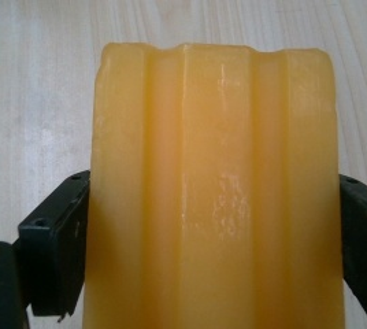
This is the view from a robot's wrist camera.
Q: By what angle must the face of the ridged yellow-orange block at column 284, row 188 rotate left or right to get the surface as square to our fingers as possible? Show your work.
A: Normal (right, down, forward): [0.01, -0.13, -0.99]
Fingers: [-0.02, -0.31, 0.95]
Result: turn it right by 1 deg
